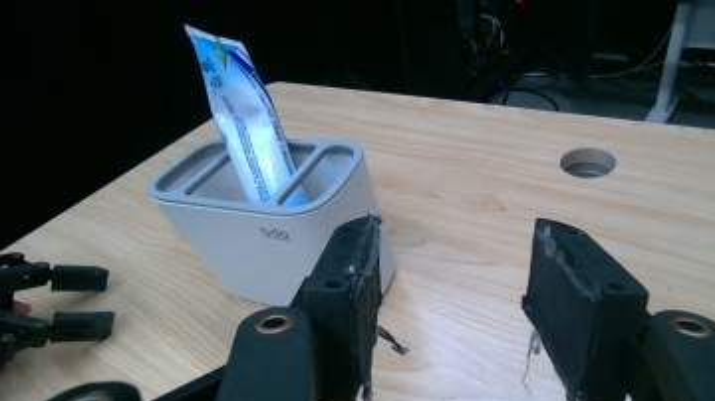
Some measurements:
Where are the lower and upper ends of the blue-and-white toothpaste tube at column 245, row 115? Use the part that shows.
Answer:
column 277, row 197 and column 208, row 21
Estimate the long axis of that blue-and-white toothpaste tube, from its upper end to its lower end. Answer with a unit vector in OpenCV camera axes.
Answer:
(0.33, 0.94, 0.07)
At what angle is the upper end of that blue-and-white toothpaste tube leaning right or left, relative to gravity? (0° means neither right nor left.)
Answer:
6 degrees right
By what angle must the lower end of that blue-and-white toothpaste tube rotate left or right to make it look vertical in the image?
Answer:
Turn it 21 degrees left
